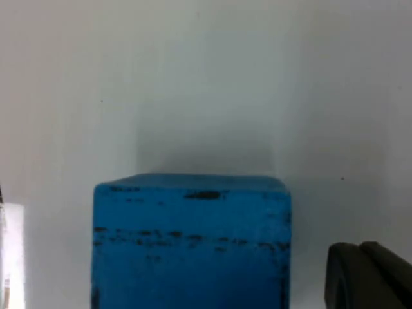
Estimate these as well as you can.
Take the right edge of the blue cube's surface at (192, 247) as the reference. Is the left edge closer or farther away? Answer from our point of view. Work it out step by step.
Normal (right, down, forward): x=-0.12, y=-0.05, z=-0.99
Result: Farther away.
